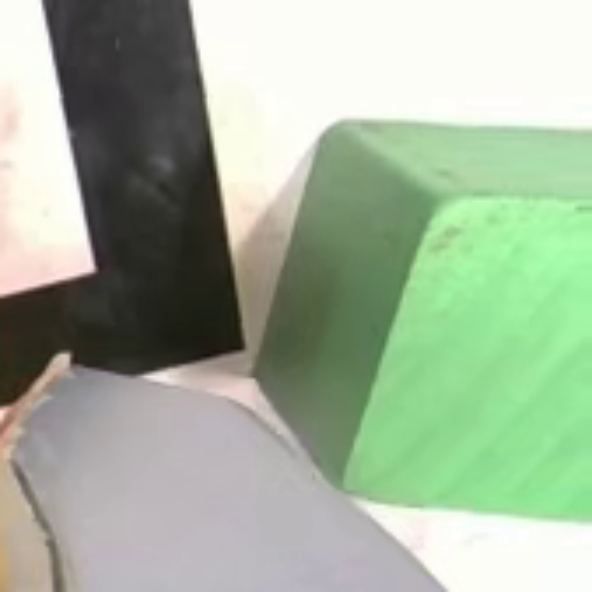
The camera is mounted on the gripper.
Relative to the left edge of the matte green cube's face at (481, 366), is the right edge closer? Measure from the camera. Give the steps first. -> Normal (right, down, forward): x=0.17, y=0.33, z=-0.93
Result: nope
